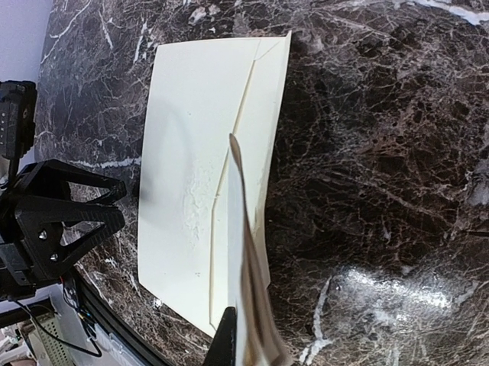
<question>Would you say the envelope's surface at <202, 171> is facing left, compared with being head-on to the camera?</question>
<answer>yes</answer>
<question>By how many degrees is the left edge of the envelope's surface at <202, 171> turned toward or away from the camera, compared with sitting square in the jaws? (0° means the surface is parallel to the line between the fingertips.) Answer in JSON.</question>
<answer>{"direction": "away", "degrees": 35}</answer>
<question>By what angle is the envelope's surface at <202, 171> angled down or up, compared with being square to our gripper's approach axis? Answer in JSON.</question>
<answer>{"direction": "up", "degrees": 18}</answer>
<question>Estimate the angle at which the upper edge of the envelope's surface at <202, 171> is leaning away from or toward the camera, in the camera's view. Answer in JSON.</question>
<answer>{"direction": "toward", "degrees": 6}</answer>
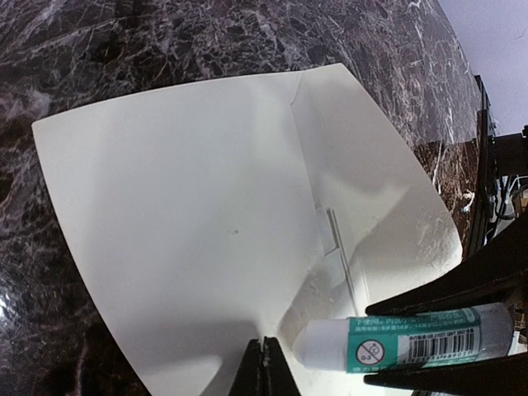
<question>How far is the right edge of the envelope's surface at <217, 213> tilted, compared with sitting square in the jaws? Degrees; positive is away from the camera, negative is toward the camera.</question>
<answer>35</answer>
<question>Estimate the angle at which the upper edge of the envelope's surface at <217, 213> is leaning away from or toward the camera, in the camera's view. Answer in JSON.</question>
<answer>{"direction": "away", "degrees": 2}</answer>
